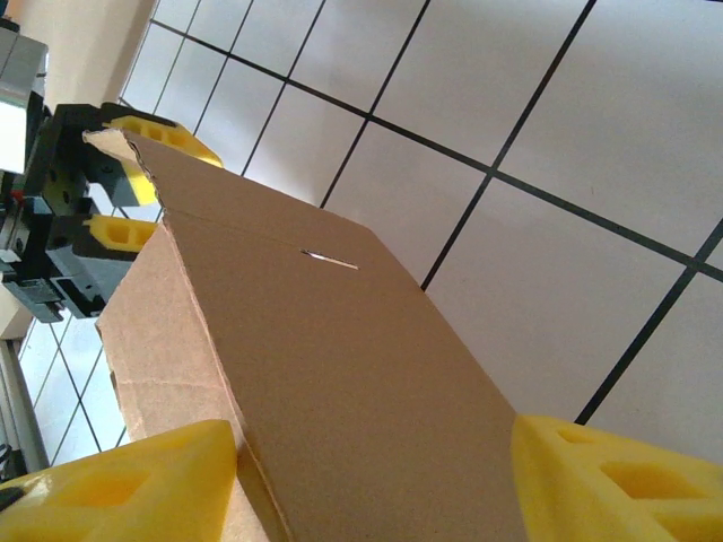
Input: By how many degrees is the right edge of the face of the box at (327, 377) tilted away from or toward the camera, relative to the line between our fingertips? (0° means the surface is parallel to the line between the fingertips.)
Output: 39° away.
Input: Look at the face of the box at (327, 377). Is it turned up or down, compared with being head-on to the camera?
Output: Up.
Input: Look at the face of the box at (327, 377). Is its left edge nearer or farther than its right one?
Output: Nearer.
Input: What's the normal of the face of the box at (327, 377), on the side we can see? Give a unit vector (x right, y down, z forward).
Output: [0.61, -0.71, -0.35]
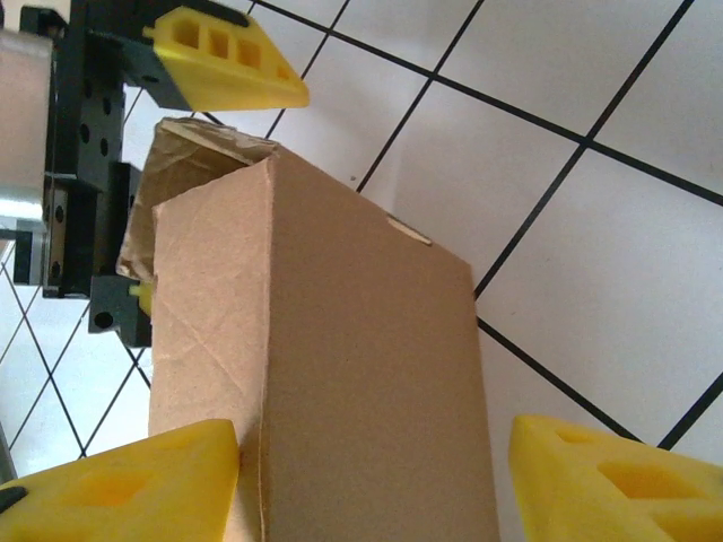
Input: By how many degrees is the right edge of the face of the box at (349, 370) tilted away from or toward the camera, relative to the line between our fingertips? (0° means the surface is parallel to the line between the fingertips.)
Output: 58° away.
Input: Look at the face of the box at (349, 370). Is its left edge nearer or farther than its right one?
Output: Nearer.
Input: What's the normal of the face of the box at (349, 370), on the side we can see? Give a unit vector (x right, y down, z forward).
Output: [0.84, -0.21, -0.50]
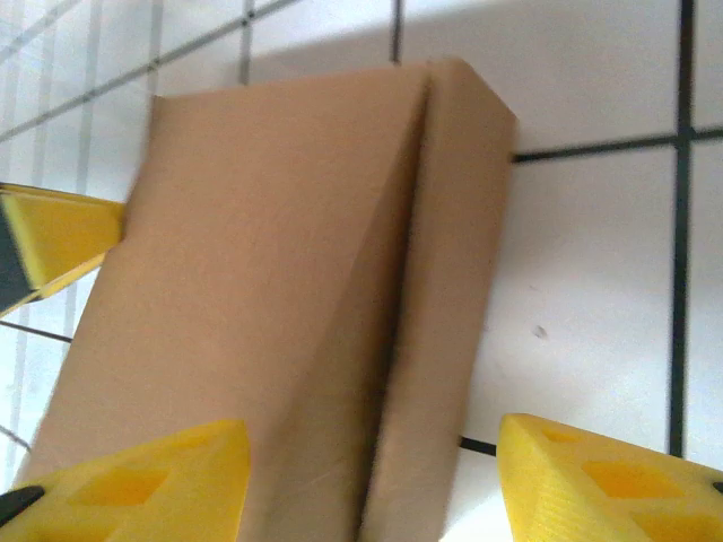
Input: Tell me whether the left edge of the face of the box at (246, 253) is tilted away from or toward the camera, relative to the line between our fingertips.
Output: Away.
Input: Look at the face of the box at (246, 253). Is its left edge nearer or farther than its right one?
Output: Farther.
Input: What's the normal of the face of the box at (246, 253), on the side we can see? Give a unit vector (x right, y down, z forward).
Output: [-0.55, -0.25, -0.80]
